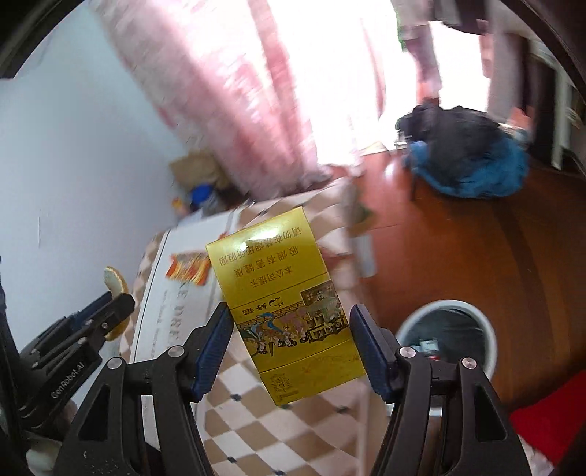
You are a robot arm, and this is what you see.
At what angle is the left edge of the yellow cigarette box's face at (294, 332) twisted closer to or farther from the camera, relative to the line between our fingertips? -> 1° closer to the camera.
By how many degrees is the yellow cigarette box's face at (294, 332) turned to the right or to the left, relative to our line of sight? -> 2° to the right.
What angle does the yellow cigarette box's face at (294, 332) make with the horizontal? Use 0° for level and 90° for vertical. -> 33°.
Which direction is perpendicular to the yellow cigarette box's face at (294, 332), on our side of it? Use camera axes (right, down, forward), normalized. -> [0.02, -0.16, -0.99]
